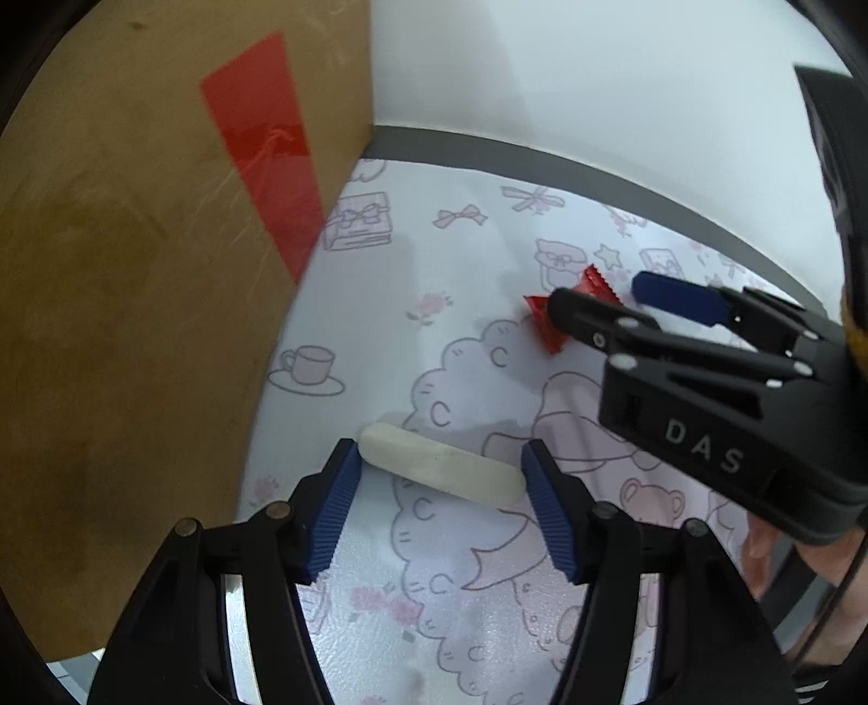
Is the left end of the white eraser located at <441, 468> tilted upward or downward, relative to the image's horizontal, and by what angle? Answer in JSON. {"direction": "up", "degrees": 20}
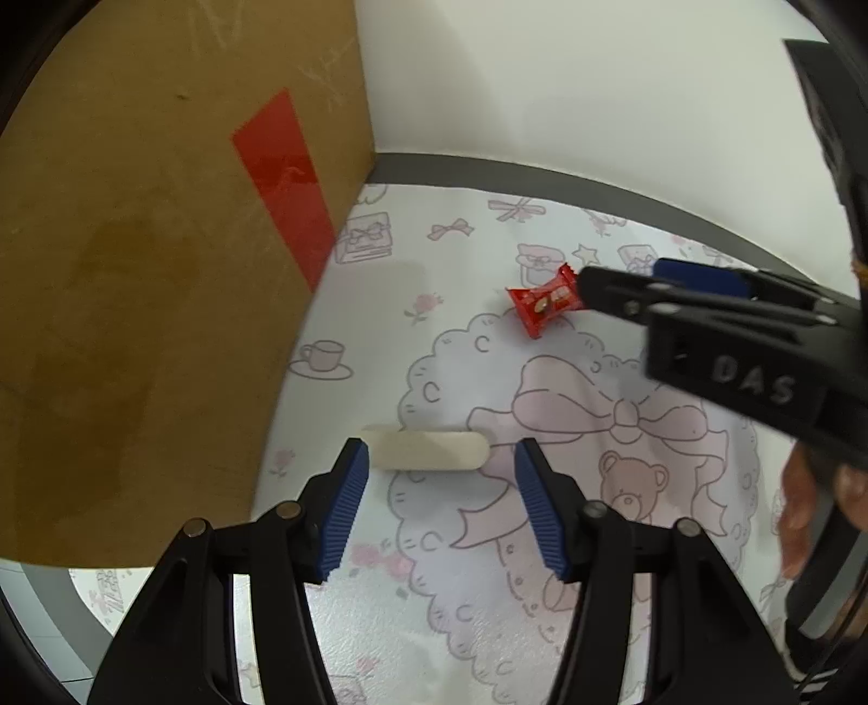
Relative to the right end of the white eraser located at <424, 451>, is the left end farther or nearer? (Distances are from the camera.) Farther.
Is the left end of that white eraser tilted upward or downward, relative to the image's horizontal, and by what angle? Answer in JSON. {"direction": "up", "degrees": 2}
